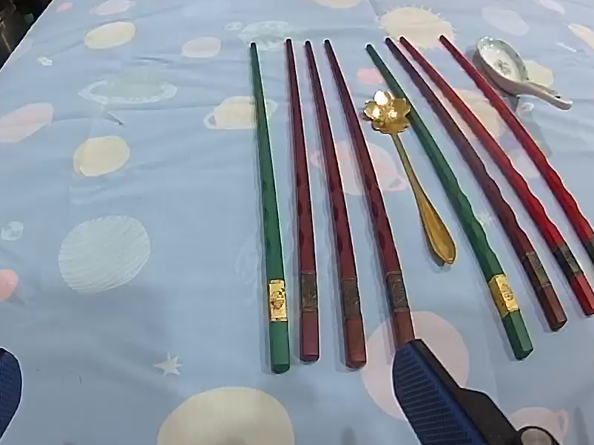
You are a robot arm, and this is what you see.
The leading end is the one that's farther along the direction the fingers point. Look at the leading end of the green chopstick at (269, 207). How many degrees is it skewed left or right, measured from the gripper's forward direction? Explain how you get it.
Ends: upper (252, 43); lower (281, 373)
Axis, lower to upper (right, down, forward): [-0.10, -0.78, 0.62]
Fingers: [-0.21, -0.28, 0.94]
Result: Right by 2 degrees
